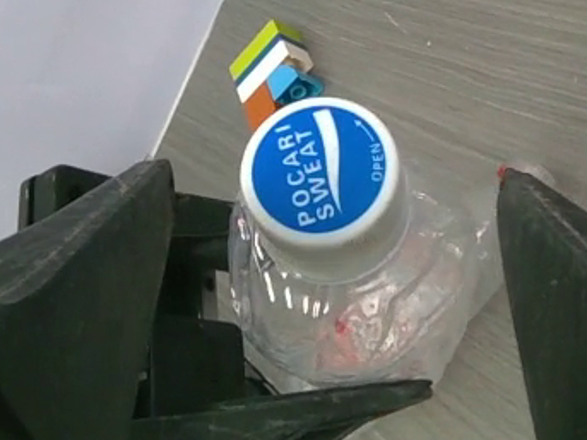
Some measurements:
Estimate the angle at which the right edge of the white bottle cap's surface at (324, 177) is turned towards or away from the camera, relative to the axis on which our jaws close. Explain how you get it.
Normal (right, down, forward): [-0.16, -0.14, -0.98]
Line between the fingertips: [1.00, 0.01, -0.07]
Result: towards the camera by 6 deg
